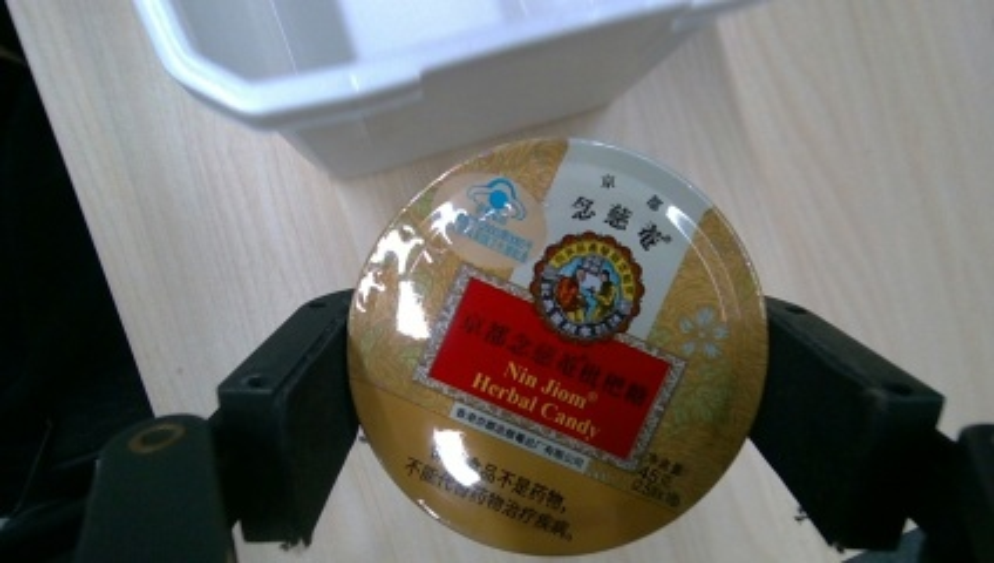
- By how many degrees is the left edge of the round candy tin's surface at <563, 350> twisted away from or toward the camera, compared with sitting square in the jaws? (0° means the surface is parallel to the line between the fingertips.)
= Away by 2 degrees
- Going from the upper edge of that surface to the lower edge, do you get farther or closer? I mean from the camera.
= Farther
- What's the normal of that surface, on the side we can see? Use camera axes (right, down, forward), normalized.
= x=-0.03, y=0.08, z=-1.00
